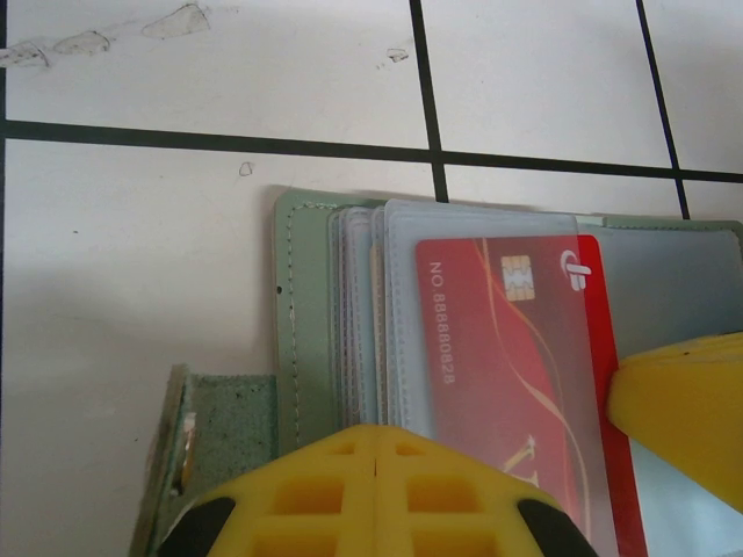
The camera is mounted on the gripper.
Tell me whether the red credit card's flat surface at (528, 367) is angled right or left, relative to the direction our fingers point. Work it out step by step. Normal (right, down, forward): x=0.33, y=-0.15, z=-0.93
Fingers: x=0.00, y=-0.44, z=0.90
Result: Right
